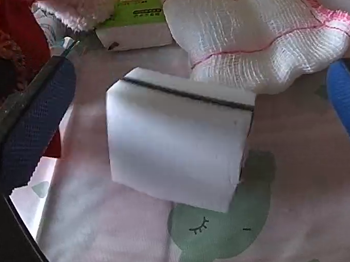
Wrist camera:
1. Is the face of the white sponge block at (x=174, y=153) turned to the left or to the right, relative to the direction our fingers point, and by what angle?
13 deg left
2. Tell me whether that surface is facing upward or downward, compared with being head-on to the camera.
Down
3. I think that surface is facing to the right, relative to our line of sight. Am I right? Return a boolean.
False
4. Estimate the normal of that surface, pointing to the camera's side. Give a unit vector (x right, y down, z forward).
[-0.30, 0.59, -0.75]
